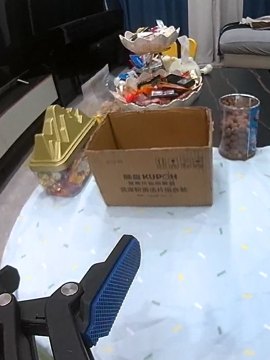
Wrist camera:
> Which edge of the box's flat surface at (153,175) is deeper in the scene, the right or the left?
The left edge.
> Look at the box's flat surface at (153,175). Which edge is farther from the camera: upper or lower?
The lower edge.
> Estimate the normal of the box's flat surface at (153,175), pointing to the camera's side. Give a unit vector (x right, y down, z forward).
x=-0.22, y=0.70, z=-0.68
